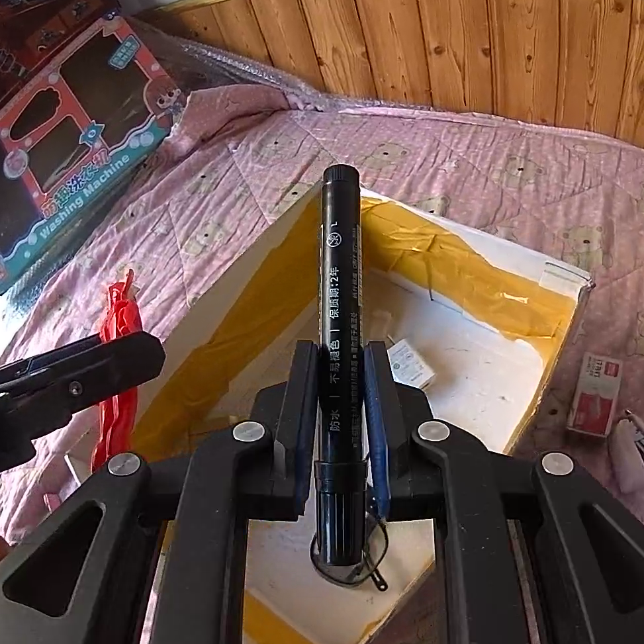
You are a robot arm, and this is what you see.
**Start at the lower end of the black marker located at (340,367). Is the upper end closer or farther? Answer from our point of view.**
farther

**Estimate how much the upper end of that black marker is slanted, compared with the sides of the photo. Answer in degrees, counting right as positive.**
0

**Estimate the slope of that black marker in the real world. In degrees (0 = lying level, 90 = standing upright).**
16°

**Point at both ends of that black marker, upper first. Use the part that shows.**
(339,165) and (342,565)

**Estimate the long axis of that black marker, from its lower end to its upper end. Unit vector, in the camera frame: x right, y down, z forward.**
(0.01, -0.97, 0.24)

